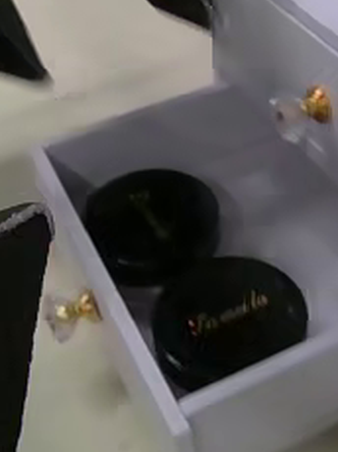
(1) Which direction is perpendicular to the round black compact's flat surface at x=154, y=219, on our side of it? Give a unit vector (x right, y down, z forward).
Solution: (-0.11, -0.66, -0.75)
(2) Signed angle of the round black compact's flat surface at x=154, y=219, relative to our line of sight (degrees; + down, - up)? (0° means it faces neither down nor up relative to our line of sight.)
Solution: -42
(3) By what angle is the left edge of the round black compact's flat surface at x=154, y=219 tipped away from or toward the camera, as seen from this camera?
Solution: 9° away.
